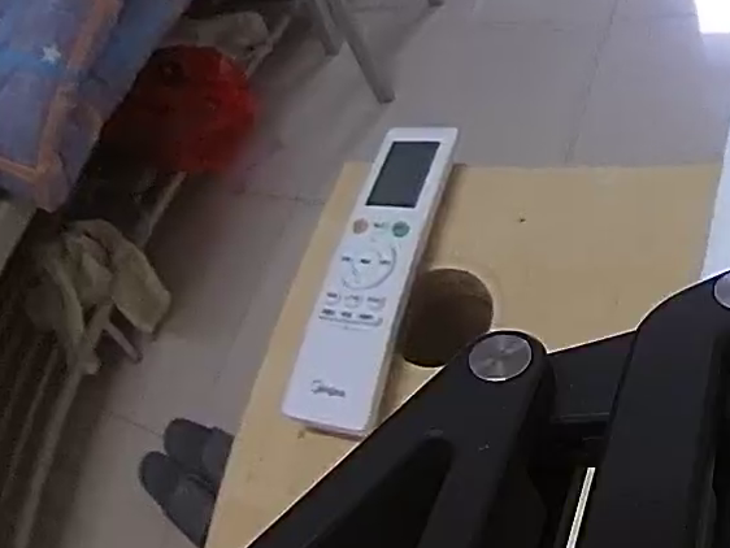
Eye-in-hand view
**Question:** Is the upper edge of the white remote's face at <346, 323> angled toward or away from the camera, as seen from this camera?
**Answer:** away

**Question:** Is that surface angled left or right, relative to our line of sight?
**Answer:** left

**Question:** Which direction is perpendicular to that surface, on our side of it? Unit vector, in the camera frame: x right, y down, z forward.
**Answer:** (-0.41, -0.58, -0.71)

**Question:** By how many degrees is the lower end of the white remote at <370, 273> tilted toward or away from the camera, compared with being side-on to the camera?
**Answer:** toward by 30°

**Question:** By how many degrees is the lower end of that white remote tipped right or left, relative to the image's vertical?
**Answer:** left by 18°

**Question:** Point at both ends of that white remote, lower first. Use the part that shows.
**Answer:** <323, 433> and <429, 116>

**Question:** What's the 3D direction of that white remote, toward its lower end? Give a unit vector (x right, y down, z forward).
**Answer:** (-0.34, 0.81, -0.48)

